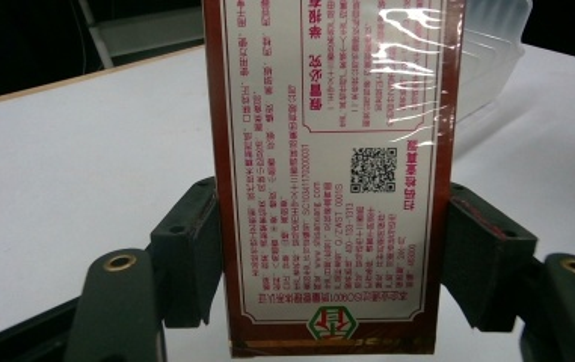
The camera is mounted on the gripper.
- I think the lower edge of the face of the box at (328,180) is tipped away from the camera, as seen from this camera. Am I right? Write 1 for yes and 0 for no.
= 1
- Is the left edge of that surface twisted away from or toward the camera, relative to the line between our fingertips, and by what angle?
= 1° away
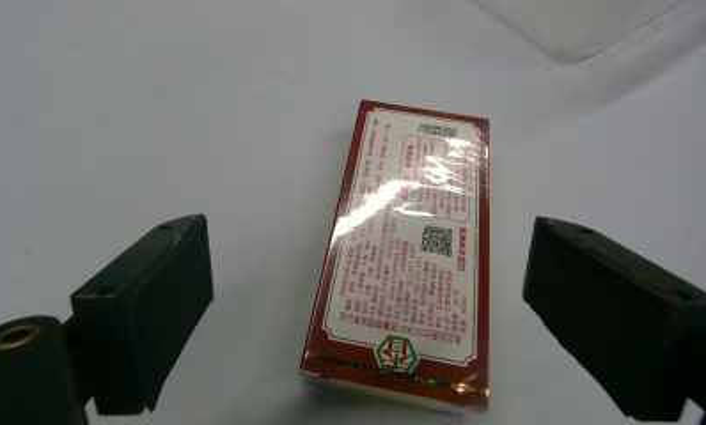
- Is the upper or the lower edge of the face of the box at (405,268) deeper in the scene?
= upper
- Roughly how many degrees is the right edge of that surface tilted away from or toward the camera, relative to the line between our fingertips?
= 1° toward
